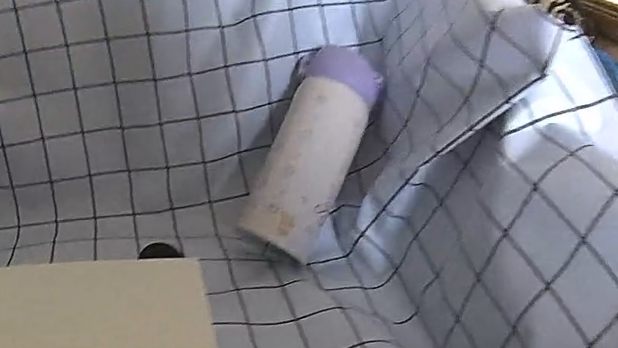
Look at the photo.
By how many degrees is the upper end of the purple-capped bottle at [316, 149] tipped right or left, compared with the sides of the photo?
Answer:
right by 24°
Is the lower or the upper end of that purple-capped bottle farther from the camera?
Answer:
the upper end
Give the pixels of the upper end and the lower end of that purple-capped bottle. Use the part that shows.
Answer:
[356, 50] and [270, 248]
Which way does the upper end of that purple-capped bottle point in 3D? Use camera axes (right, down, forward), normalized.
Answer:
[0.41, -0.85, 0.33]
